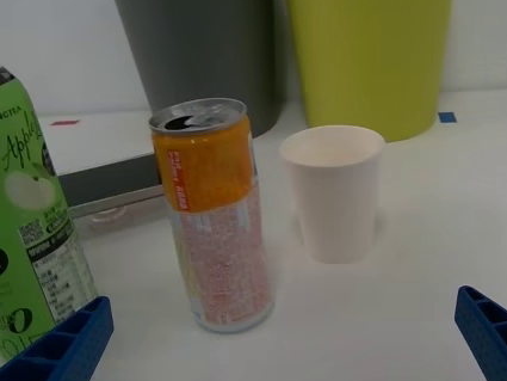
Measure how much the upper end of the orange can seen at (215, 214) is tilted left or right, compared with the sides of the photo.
9 degrees left
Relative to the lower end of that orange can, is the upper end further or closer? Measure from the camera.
Closer
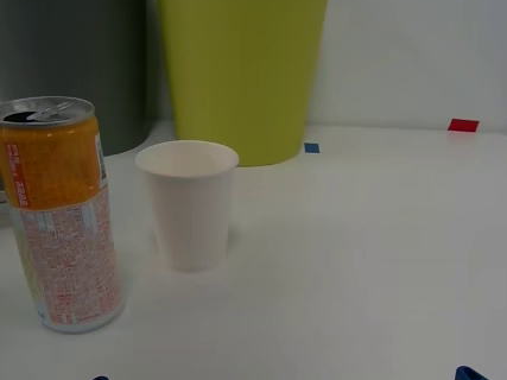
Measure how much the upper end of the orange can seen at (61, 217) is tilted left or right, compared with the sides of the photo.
9 degrees left
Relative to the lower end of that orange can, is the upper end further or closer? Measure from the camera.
Closer
